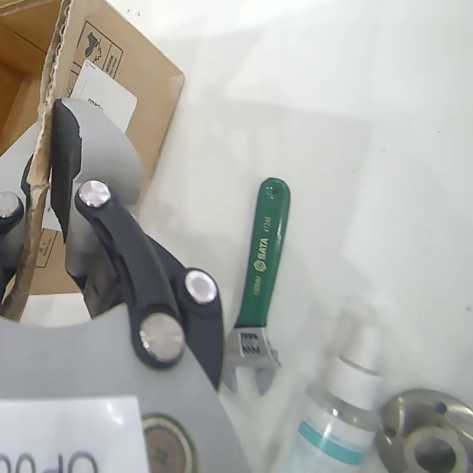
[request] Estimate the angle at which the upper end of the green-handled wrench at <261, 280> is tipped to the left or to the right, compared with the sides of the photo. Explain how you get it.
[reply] Ends: upper <275, 178>; lower <240, 395>
Result: right by 9°
